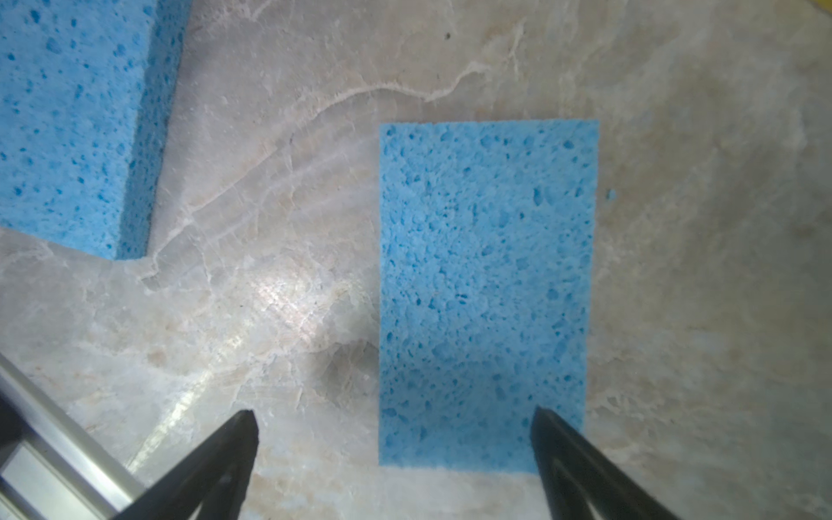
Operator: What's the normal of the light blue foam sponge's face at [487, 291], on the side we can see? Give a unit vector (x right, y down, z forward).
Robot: (0.02, 0.07, -1.00)
